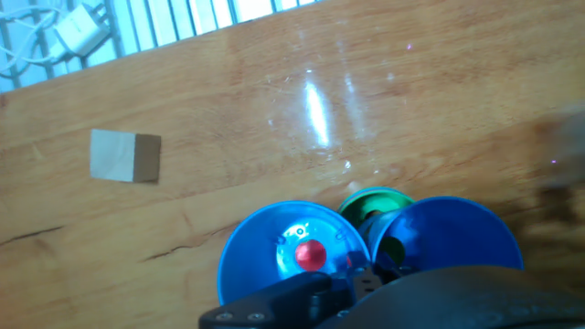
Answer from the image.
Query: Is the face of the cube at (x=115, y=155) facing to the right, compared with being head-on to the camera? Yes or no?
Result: No
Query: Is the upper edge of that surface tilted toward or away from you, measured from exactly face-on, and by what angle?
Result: 2 deg toward
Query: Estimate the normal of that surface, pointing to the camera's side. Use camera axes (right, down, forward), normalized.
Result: (-0.15, 0.04, -0.99)
